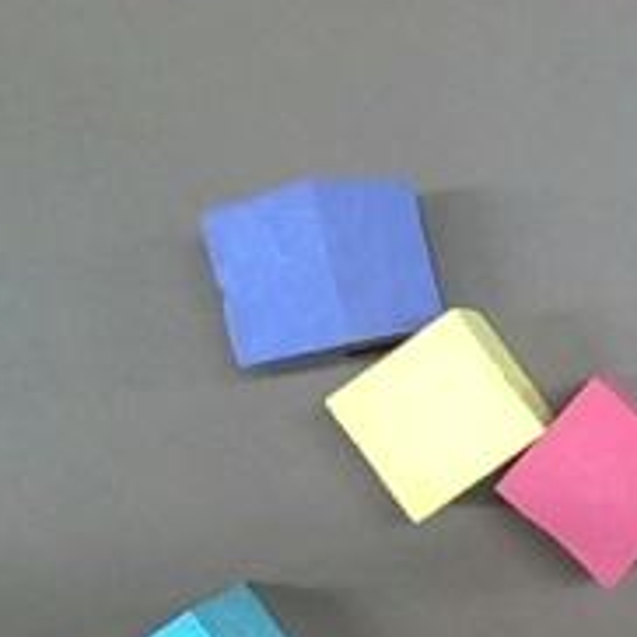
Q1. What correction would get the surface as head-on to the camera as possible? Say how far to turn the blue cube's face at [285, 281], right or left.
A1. turn it right by 32 deg

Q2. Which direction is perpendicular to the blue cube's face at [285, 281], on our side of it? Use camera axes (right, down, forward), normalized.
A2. (-0.50, 0.07, -0.86)

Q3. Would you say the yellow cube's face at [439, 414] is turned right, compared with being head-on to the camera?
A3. nope

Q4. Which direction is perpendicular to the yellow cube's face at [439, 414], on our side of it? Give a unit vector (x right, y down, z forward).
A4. (-0.26, 0.00, -0.96)

